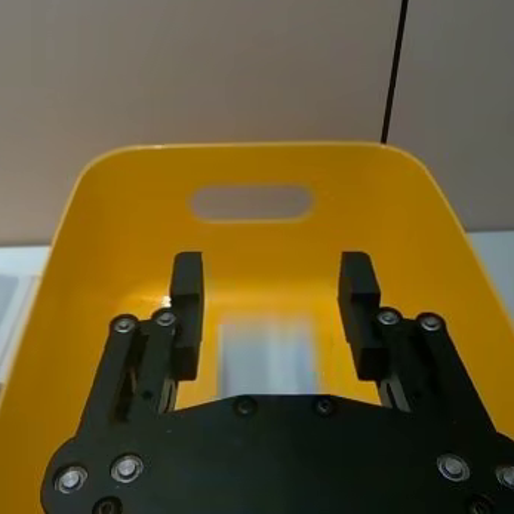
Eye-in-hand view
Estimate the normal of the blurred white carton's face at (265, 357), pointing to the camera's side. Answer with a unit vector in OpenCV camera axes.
[0.01, -0.67, -0.74]
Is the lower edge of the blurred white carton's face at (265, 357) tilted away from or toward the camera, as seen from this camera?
Toward.
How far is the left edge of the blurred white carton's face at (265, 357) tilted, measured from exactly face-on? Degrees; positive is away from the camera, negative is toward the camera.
-2
